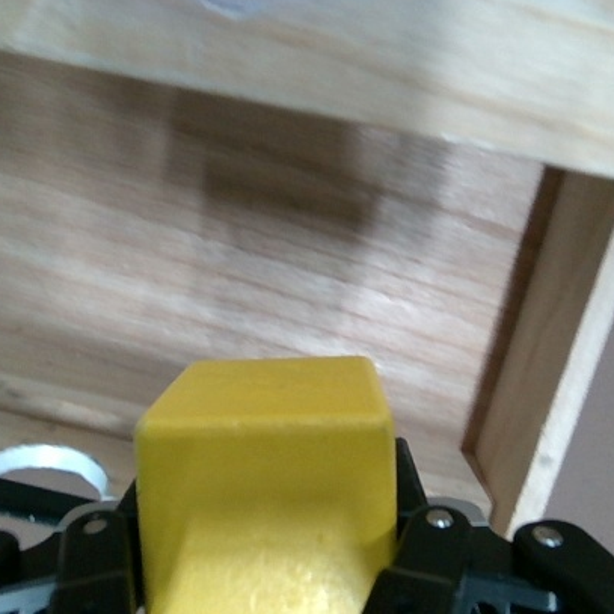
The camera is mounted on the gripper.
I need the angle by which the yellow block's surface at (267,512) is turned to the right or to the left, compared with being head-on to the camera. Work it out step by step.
Normal (right, down, forward): [-0.02, 0.08, -1.00]
Result: 5 degrees left
